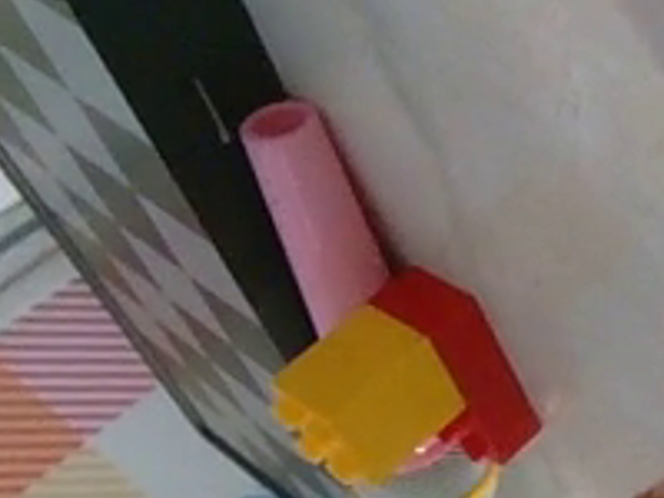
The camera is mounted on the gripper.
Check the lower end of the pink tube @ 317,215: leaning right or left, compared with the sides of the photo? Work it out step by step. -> Ends: lower 359,321; upper 274,104
Result: Right.
